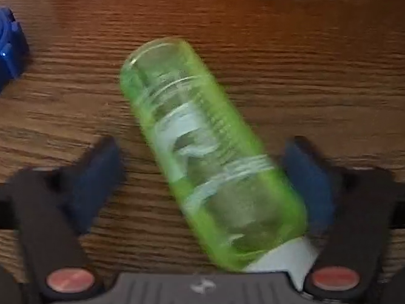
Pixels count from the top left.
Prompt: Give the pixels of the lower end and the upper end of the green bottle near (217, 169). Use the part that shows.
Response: (293, 291) and (145, 44)

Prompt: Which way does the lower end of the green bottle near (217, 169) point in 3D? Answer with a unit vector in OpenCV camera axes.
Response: [0.45, 0.77, -0.45]

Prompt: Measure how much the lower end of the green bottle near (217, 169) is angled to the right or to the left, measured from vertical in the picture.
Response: 31 degrees right

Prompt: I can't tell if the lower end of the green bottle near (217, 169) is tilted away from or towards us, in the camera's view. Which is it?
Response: towards

